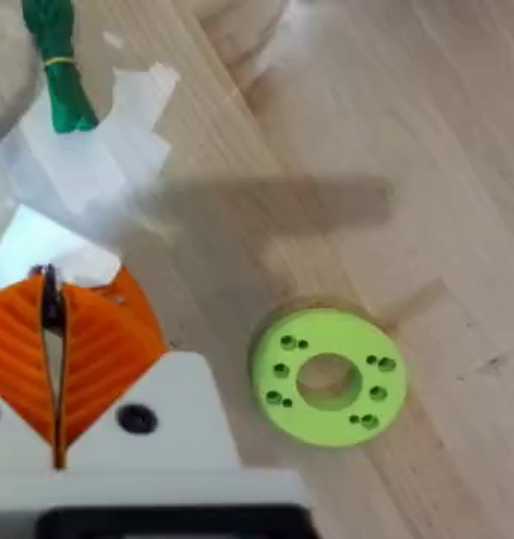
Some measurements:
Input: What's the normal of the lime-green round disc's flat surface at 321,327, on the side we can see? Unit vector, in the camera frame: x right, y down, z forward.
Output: x=0.11, y=0.14, z=-0.98
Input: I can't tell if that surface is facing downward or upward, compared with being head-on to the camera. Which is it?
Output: Downward
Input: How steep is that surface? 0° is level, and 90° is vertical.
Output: 1°
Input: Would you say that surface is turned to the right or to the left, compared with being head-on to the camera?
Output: To the right
